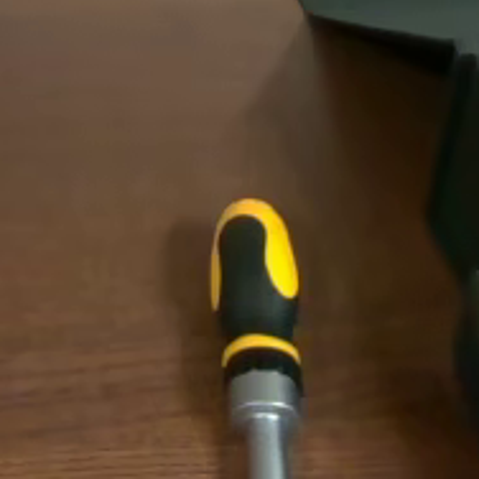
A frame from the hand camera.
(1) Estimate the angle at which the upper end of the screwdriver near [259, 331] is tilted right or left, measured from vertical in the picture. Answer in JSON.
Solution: {"direction": "left", "degrees": 5}
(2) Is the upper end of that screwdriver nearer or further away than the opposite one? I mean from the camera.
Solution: further away
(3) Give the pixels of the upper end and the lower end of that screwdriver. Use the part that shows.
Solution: [246, 199] and [272, 477]
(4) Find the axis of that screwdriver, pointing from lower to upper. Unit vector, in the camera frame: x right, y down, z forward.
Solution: x=-0.05, y=-0.80, z=0.59
